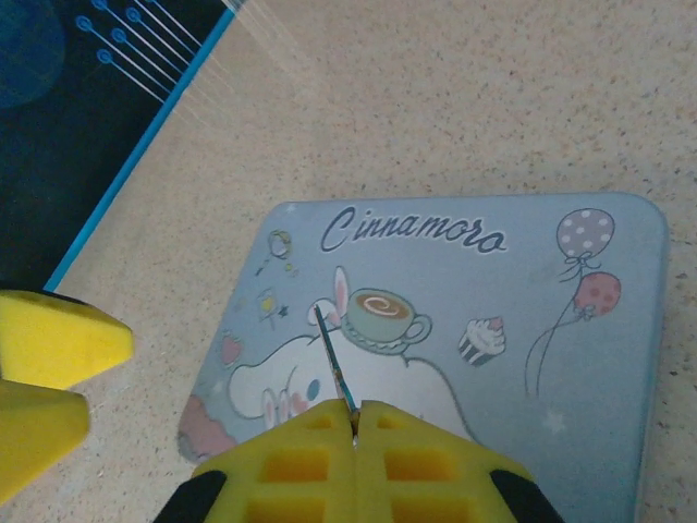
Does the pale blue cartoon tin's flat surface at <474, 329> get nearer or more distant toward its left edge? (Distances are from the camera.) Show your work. Normal (right, down, forward): x=-0.57, y=-0.41, z=-0.71
Result: More distant
